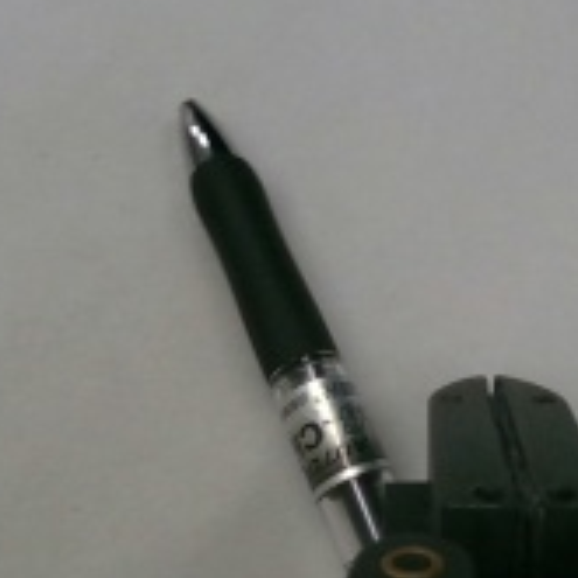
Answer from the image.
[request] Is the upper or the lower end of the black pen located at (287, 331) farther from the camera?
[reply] upper
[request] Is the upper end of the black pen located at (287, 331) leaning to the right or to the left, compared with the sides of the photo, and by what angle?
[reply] 23° left
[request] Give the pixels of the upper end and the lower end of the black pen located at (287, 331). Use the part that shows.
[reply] (187, 101) and (379, 543)
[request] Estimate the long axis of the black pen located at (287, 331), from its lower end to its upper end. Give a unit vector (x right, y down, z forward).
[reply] x=-0.36, y=-0.82, z=0.44
